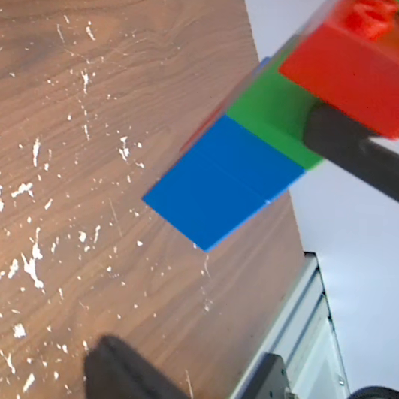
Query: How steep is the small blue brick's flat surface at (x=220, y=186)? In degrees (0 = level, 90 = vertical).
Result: 84 degrees
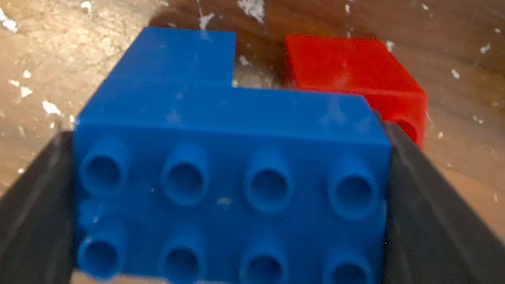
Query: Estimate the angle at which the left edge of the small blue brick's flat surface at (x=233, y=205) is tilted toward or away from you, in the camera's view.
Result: away from me by 3 degrees
